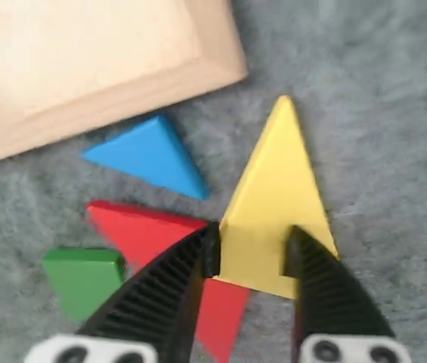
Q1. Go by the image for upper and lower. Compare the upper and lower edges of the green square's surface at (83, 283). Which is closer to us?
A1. Upper

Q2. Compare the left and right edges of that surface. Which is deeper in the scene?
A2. Left

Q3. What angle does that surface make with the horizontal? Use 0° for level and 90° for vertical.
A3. 3°

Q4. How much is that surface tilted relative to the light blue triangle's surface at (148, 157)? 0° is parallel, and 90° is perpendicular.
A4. 2°

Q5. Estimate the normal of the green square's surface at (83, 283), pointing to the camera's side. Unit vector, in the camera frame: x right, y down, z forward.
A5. [-0.17, 0.52, -0.84]

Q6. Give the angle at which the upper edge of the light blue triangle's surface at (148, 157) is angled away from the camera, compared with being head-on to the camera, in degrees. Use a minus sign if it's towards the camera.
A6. -29

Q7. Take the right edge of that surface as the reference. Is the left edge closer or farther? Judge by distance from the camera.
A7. Farther

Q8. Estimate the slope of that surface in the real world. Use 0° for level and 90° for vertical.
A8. 3°

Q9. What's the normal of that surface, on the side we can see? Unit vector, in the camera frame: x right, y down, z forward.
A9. [-0.20, 0.51, -0.84]

